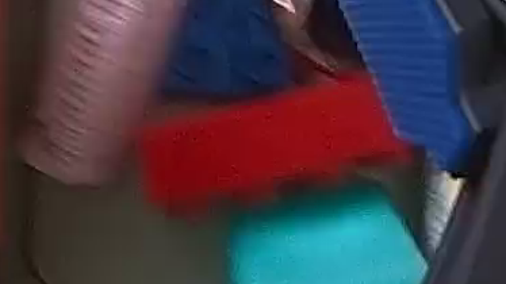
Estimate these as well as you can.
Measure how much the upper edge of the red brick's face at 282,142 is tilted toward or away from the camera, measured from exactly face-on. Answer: Toward by 5°.
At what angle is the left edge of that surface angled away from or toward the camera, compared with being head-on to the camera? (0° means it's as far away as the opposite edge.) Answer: Toward by 8°.
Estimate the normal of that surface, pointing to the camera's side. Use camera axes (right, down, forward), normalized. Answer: x=0.10, y=0.09, z=-0.99
